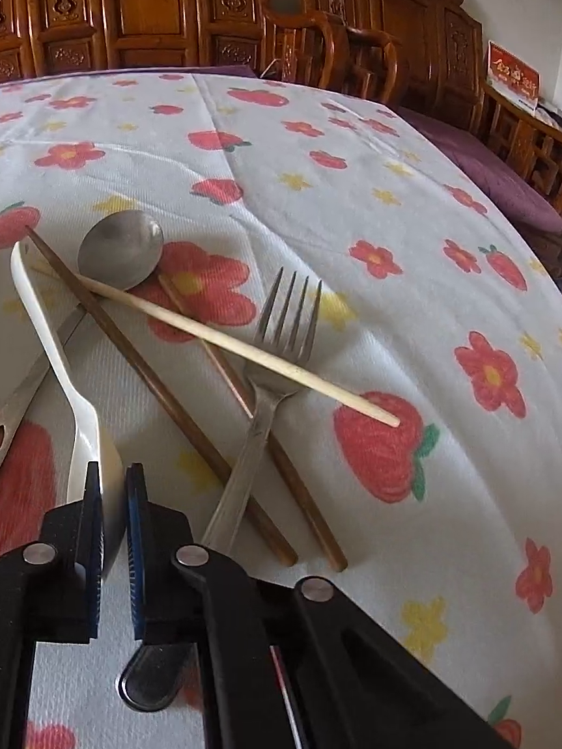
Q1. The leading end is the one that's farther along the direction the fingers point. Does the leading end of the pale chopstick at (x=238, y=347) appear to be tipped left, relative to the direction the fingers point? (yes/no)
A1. Yes.

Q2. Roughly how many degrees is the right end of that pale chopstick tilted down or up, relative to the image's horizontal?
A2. Down by 24 deg.

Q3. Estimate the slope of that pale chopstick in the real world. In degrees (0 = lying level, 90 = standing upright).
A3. 1 deg.

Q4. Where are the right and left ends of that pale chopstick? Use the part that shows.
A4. (x=398, y=425) and (x=71, y=278)

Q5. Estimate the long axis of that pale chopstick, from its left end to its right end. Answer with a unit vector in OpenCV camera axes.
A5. (0.91, 0.42, -0.04)

